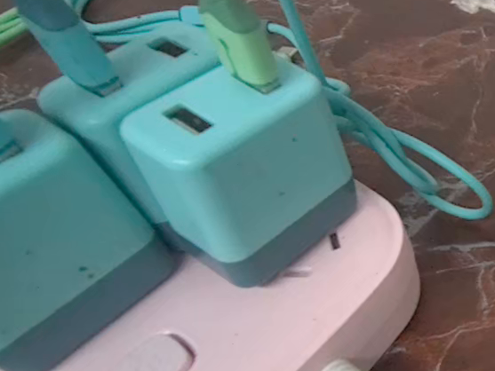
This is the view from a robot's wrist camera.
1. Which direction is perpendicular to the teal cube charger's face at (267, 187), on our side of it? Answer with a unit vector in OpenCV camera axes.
x=0.54, y=0.40, z=-0.74
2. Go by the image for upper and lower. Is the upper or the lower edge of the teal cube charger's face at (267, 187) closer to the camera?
The upper edge.
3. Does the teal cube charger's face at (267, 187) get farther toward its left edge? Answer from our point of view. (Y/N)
N
